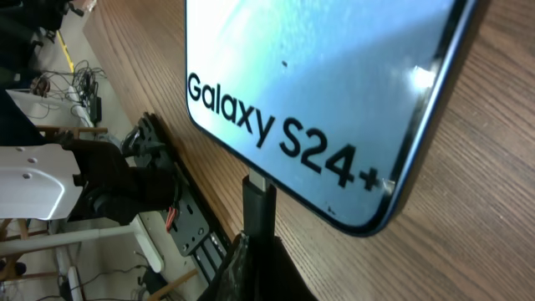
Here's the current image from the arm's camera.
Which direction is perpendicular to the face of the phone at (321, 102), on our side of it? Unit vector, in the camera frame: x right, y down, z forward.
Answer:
[-0.72, 0.18, -0.67]
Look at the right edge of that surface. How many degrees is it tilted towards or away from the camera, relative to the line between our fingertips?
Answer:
46° towards
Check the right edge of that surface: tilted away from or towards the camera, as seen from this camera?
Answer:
towards
